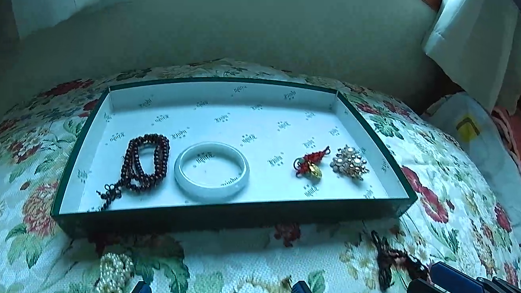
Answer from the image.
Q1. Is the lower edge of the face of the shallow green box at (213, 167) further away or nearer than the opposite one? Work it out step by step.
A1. Normal (right, down, forward): (0.18, -0.77, -0.61)
Result: nearer

